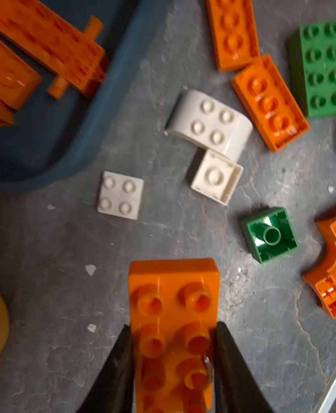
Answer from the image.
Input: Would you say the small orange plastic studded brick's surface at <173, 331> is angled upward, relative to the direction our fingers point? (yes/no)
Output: Yes
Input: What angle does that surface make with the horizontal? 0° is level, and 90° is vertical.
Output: 8°
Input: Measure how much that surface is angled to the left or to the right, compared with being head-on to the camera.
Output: 5° to the right
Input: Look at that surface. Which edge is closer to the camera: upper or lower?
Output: The upper edge
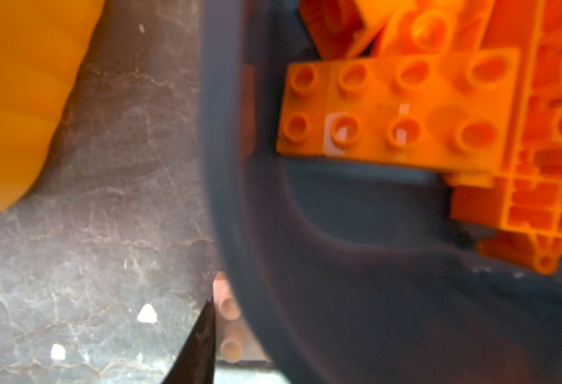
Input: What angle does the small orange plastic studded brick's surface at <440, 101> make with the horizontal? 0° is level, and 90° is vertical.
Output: 17°
